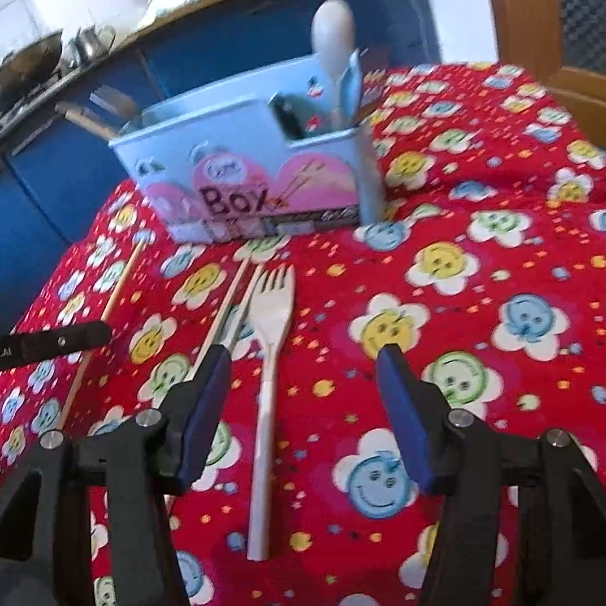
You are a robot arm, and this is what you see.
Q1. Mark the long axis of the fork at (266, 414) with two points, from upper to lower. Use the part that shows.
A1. (276, 265) and (259, 561)

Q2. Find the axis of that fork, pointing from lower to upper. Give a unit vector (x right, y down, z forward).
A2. [0.01, -0.79, 0.61]

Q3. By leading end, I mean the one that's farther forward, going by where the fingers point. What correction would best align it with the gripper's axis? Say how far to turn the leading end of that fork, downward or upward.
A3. turn it down by 31 degrees

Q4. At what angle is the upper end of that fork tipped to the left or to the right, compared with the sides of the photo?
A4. right by 3 degrees

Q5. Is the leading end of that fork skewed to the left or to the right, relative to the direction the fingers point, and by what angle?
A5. right by 1 degree

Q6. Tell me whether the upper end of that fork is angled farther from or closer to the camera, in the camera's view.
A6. farther

